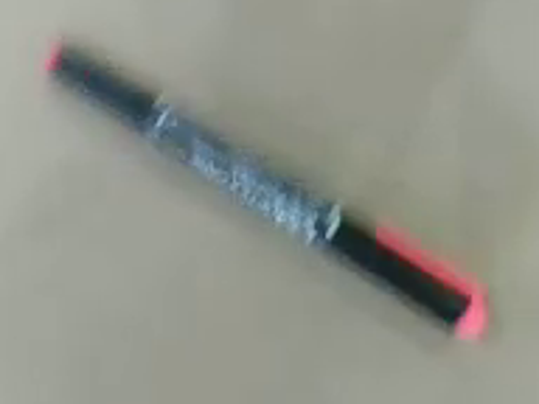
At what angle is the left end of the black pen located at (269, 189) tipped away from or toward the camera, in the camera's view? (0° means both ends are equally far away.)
1° toward the camera

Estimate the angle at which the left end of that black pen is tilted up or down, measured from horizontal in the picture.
31° up

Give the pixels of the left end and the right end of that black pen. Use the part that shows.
(48, 59) and (486, 324)

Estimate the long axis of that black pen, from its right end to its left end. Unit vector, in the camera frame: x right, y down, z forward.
[-0.85, -0.52, -0.02]

